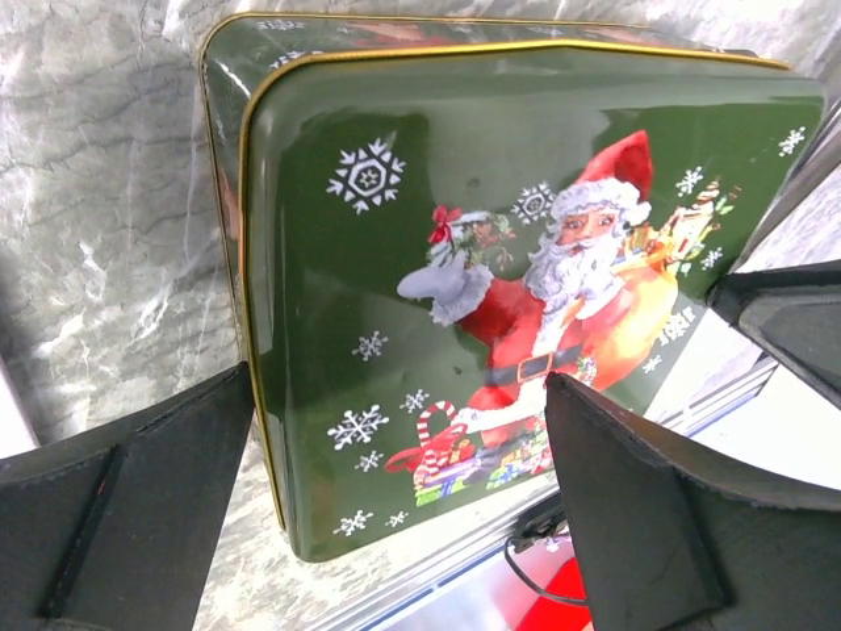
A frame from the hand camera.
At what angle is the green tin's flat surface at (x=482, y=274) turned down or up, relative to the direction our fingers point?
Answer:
up by 9 deg
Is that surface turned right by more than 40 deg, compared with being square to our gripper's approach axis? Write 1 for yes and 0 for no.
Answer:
0
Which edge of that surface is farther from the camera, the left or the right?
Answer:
the right edge
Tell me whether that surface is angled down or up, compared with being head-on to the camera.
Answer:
down
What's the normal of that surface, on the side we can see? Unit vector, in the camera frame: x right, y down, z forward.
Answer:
(0.43, 0.59, -0.68)
